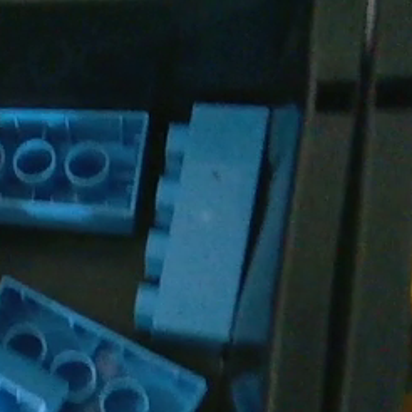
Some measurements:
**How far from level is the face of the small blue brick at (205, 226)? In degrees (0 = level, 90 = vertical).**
2 degrees

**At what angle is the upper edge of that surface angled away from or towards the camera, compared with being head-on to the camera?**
Away by 19 degrees

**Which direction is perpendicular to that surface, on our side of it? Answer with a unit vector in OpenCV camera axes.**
[0.02, -0.36, -0.93]

